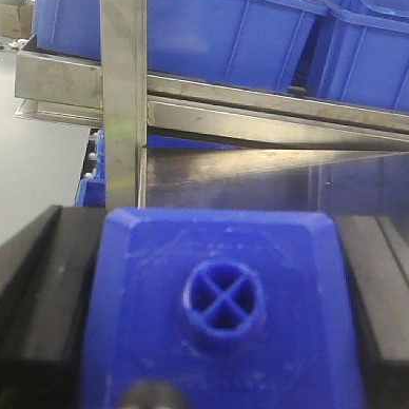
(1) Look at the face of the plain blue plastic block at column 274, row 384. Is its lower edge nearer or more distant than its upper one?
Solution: Nearer
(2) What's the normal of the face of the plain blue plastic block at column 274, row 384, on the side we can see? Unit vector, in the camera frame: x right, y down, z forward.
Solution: [0.06, -0.48, -0.88]
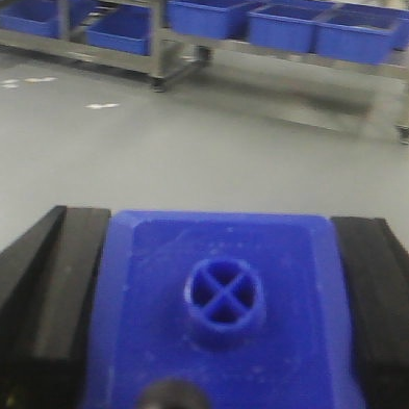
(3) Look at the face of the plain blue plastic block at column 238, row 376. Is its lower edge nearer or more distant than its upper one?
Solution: Nearer
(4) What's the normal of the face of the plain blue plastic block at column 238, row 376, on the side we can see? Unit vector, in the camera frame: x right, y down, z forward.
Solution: [0.04, -0.66, -0.75]
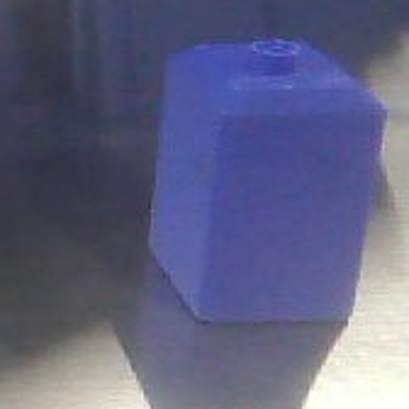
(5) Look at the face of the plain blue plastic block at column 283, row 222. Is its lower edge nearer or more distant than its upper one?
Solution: More distant
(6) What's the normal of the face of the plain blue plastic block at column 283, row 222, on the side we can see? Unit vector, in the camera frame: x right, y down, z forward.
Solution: [0.33, 0.47, -0.82]
